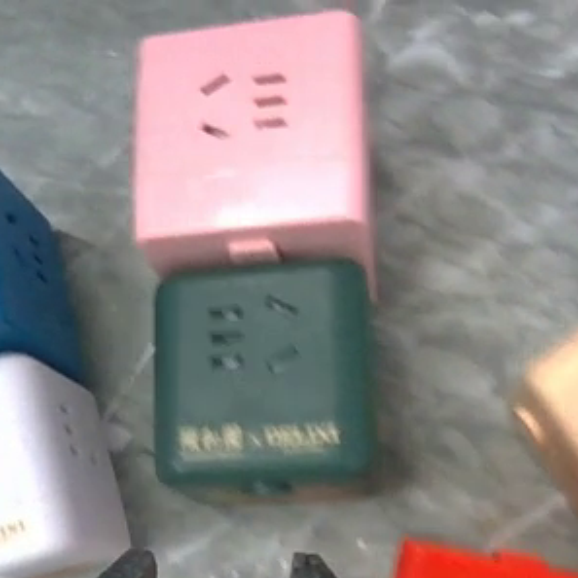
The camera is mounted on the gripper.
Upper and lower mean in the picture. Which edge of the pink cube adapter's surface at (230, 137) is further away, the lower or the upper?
Upper.
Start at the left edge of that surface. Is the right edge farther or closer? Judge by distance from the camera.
Closer.
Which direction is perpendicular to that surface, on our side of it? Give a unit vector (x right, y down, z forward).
[-0.15, -0.39, -0.91]
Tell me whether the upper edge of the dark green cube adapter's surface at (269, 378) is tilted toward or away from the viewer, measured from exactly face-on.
Away.
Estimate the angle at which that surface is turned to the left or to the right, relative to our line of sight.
Left by 8 degrees.
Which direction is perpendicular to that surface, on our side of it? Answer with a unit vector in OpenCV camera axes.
[-0.12, -0.35, -0.93]
